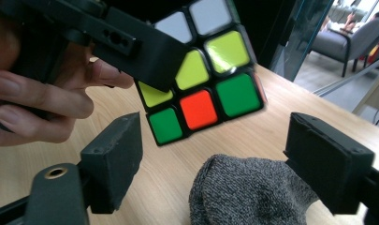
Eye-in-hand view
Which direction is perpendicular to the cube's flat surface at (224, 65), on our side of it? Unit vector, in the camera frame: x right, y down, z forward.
(-0.33, 0.16, -0.93)
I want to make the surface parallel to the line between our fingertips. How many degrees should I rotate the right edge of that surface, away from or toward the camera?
Turn it 17° away from the camera.
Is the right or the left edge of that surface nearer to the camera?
Right.
